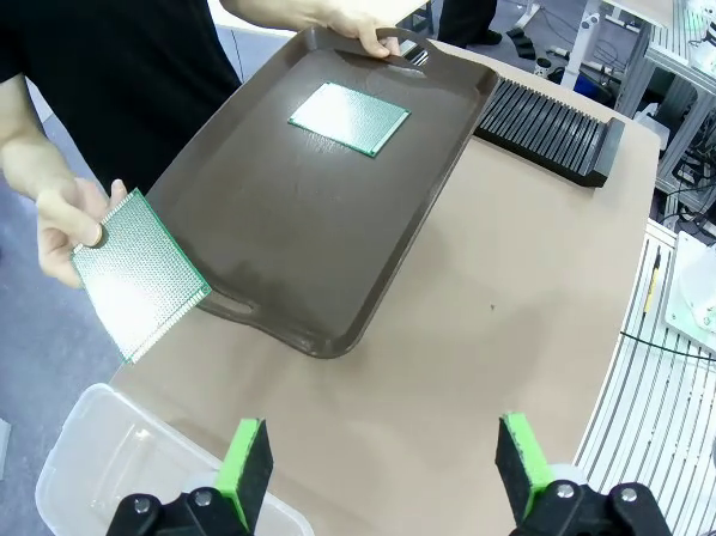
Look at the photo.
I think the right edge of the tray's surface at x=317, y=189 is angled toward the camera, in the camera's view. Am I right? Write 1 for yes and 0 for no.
1
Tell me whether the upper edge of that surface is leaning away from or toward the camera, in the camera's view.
Away
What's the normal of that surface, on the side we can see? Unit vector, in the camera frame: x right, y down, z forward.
x=-0.09, y=-0.44, z=-0.89
